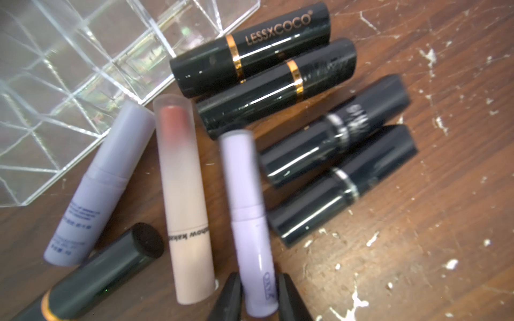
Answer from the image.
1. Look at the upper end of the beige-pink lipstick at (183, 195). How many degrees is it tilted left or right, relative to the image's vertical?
left by 8 degrees
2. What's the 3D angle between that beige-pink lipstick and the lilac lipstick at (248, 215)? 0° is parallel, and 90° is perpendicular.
1 degree
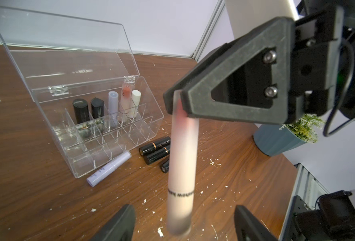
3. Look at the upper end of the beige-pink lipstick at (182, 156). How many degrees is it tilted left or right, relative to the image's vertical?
right by 1 degree
